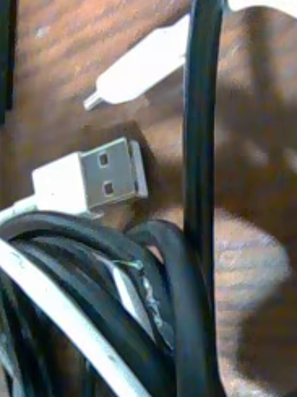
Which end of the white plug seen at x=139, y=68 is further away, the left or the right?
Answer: Left.
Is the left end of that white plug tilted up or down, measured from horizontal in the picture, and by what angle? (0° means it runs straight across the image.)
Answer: 36 degrees down.
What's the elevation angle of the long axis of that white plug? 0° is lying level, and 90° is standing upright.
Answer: 1 degree.
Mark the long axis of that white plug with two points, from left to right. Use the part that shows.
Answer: x=85, y=108 and x=195, y=28
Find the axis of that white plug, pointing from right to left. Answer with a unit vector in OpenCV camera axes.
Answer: x=-0.68, y=0.33, z=0.66
